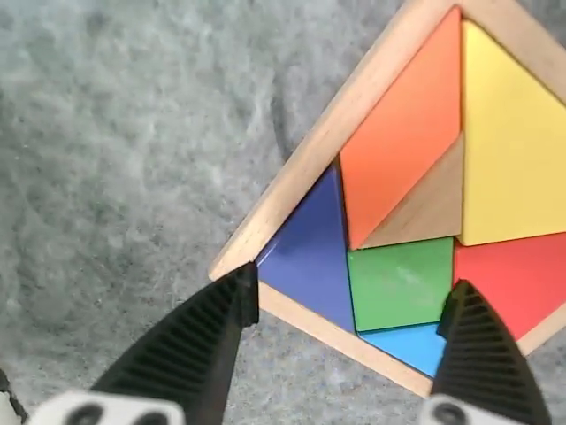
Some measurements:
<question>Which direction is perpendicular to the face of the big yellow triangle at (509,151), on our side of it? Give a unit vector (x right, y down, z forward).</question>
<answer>[-0.02, 0.41, -0.91]</answer>
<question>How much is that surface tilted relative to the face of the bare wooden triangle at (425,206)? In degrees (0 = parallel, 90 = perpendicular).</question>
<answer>1 degree</answer>
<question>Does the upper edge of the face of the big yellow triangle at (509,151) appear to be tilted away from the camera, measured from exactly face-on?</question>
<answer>no</answer>
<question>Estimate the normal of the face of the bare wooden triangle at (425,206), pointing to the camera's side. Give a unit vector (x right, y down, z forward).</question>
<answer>[-0.02, 0.42, -0.91]</answer>
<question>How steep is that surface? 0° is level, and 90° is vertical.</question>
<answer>0 degrees</answer>
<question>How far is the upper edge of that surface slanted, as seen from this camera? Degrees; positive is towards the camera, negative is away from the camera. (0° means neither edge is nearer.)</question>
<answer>25</answer>
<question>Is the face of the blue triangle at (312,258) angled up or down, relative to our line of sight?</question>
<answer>down</answer>
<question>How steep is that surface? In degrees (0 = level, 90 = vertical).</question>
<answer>1 degree</answer>
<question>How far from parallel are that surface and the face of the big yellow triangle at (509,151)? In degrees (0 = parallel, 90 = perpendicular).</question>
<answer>2 degrees</answer>
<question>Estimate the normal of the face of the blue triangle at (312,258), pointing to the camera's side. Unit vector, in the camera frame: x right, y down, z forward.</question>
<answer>[-0.04, 0.43, -0.90]</answer>
